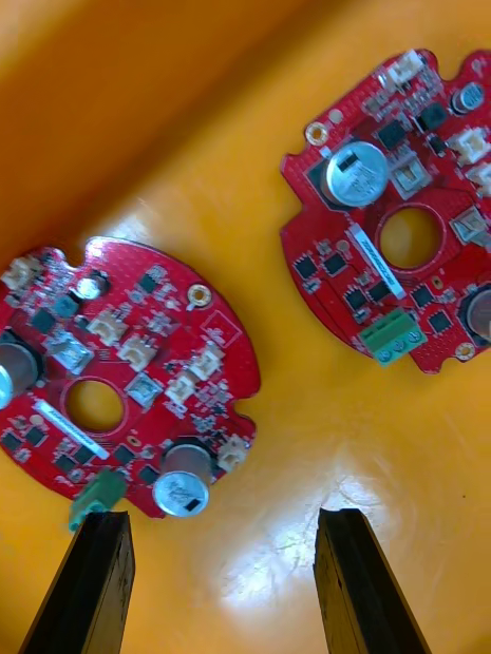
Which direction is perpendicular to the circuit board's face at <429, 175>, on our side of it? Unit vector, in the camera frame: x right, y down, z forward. x=-0.06, y=0.28, z=-0.96
